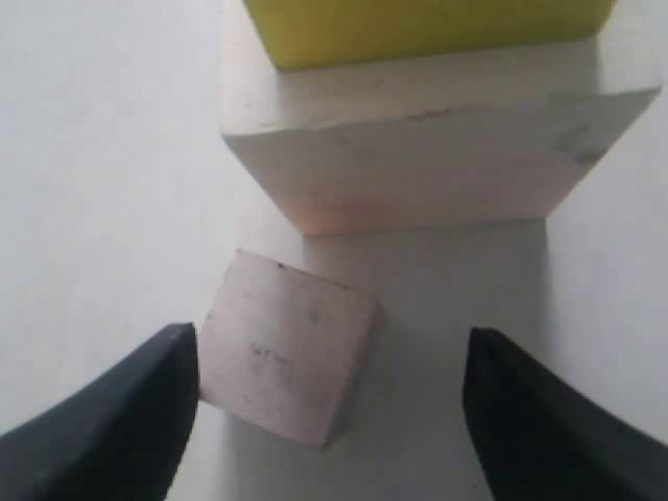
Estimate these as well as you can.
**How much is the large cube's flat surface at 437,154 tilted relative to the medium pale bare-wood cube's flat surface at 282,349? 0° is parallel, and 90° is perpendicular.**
90 degrees

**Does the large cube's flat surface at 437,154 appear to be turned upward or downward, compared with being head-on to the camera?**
Down

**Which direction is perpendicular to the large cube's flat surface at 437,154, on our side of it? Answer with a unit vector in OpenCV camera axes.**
[0.04, 0.97, -0.23]

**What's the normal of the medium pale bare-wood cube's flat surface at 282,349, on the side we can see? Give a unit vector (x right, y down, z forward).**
[-0.13, -0.22, -0.97]

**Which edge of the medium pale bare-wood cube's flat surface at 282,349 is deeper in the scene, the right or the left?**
Left

